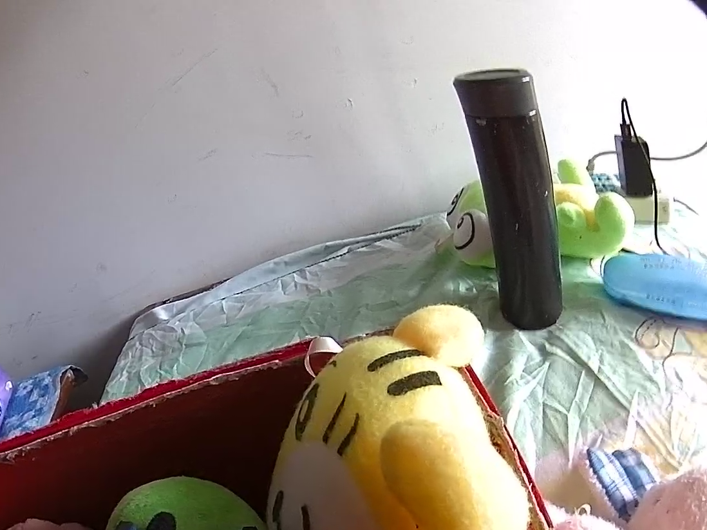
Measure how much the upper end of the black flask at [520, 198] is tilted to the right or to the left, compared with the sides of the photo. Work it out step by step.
Ends: upper [491, 69]; lower [531, 330]
Result: 9 degrees left
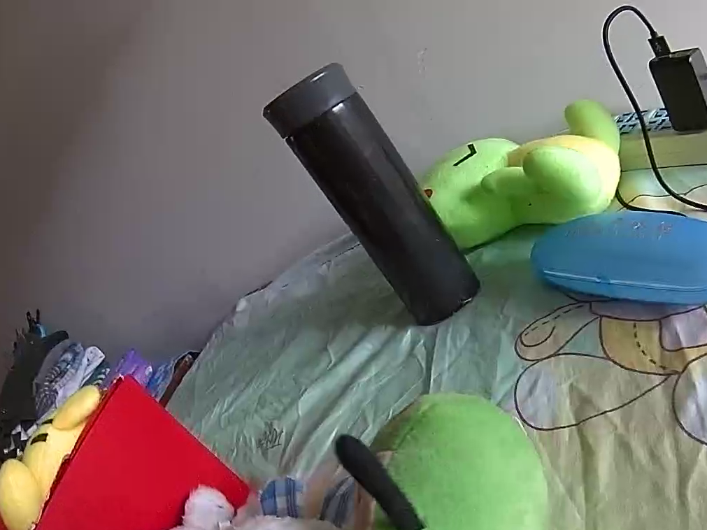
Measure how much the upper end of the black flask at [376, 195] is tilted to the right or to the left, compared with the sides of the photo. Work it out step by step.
Ends: upper [297, 82]; lower [454, 312]
Result: 34 degrees left
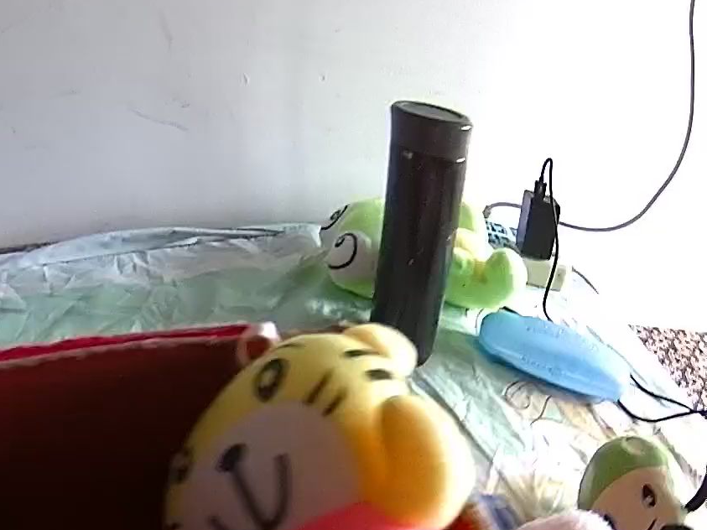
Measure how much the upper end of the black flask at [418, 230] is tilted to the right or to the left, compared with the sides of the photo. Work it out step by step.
Ends: upper [429, 104]; lower [397, 356]
Result: 7 degrees right
